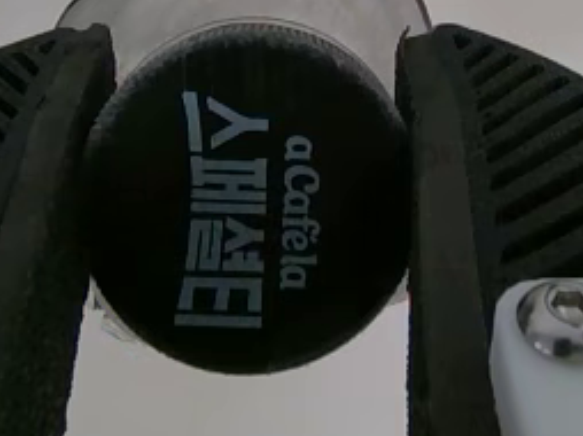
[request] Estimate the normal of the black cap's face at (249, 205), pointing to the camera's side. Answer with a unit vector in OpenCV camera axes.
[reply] x=-0.01, y=0.34, z=-0.94
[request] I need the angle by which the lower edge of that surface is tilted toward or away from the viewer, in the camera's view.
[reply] 19° away
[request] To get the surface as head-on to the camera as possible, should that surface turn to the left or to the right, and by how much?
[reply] turn it 3° right
